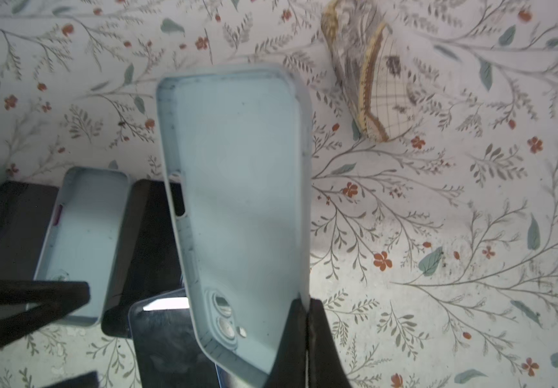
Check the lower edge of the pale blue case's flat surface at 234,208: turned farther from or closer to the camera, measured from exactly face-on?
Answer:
farther
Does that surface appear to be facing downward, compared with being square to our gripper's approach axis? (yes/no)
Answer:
no
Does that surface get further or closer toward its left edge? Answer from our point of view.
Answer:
further
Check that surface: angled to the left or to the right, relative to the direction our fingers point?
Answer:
left
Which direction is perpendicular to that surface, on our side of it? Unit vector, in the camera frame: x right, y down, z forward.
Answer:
x=-0.46, y=0.27, z=-0.84
